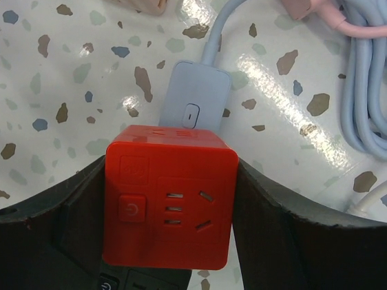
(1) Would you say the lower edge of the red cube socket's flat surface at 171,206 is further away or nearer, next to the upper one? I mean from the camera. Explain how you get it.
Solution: Normal (right, down, forward): (0.09, 0.12, -0.99)
Result: further away
